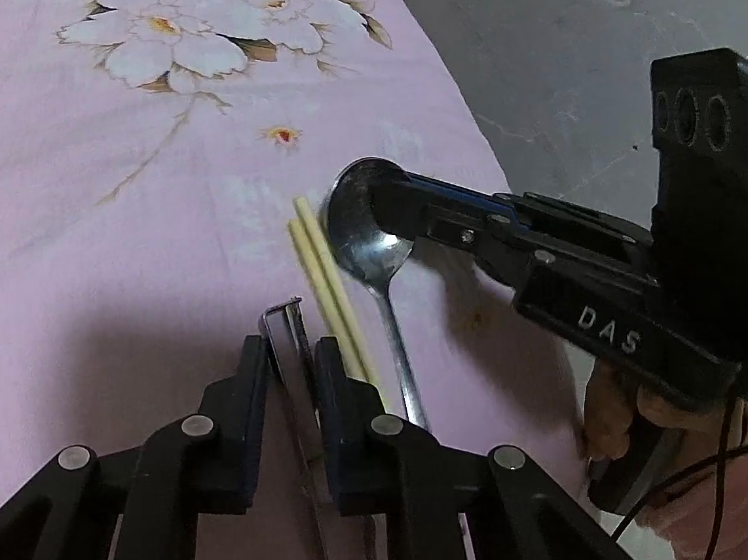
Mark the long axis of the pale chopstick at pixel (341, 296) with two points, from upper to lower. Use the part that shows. (300, 196) and (379, 396)
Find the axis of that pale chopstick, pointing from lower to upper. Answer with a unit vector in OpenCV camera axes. x=-0.38, y=-0.92, z=0.10
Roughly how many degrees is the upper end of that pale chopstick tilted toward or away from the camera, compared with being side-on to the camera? 6° away
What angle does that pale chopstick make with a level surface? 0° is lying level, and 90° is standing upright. 1°
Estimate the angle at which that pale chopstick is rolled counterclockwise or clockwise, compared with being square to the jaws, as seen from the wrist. 23° counterclockwise
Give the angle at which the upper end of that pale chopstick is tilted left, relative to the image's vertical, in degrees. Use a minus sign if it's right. 21
